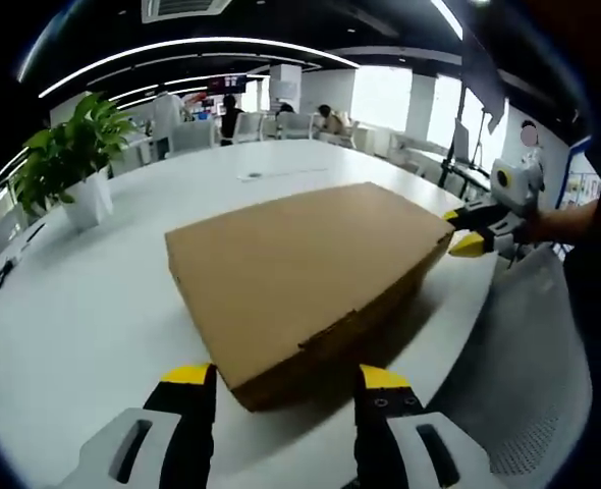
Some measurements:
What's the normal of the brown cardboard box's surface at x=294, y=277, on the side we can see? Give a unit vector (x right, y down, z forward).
(0.06, -0.80, -0.59)

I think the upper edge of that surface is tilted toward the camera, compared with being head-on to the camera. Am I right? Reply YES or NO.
NO

